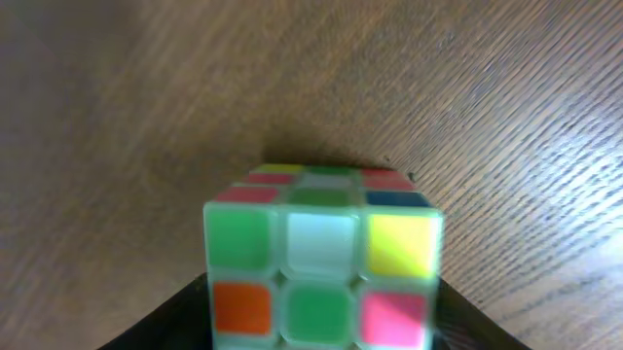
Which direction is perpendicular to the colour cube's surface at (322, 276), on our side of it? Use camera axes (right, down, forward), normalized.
[-0.09, 0.14, -0.99]

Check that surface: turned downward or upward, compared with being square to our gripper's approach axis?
upward

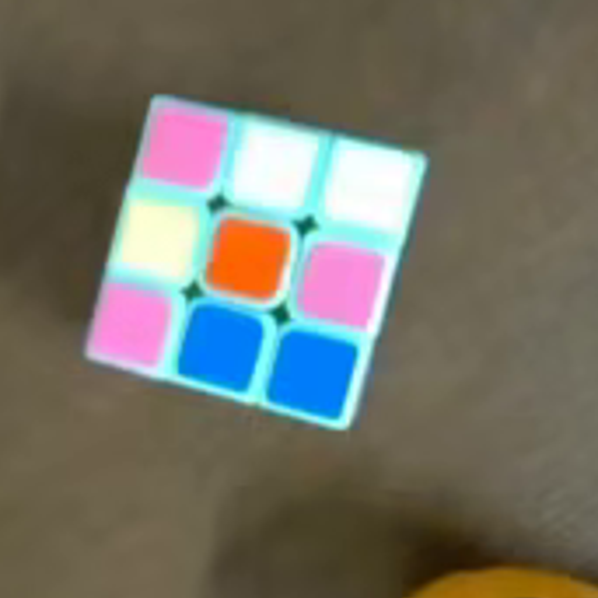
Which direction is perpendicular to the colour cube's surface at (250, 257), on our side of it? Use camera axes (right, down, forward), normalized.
[-0.06, -0.01, -1.00]

